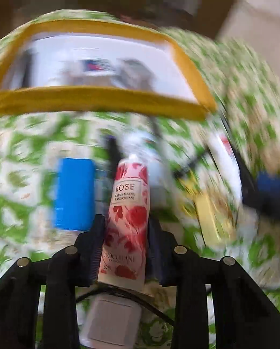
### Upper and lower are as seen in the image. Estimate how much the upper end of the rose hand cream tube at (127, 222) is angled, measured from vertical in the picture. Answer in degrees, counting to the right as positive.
5

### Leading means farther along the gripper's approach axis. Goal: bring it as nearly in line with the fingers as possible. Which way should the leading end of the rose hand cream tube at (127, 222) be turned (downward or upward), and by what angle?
Turn it 51° down

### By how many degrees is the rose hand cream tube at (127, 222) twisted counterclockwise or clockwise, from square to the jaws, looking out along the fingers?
7° CW

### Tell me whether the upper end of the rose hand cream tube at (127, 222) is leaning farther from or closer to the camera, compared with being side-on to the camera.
Farther

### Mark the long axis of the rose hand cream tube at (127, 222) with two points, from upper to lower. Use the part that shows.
(133, 154) and (121, 289)

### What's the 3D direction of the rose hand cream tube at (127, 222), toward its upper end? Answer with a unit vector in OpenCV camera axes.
(0.05, -0.91, 0.41)

